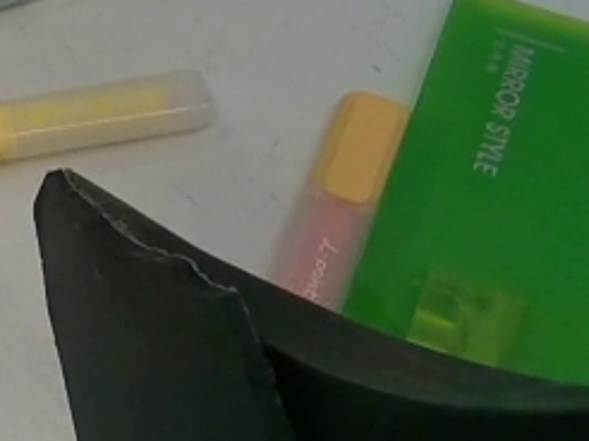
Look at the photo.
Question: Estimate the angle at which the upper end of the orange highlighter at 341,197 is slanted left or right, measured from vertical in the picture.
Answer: 21 degrees right

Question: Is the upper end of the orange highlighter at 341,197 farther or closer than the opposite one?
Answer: Farther

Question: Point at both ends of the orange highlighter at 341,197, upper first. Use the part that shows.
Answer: 380,96 and 302,297

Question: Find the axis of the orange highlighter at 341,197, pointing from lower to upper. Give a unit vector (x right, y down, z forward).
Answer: x=0.34, y=-0.89, z=0.29

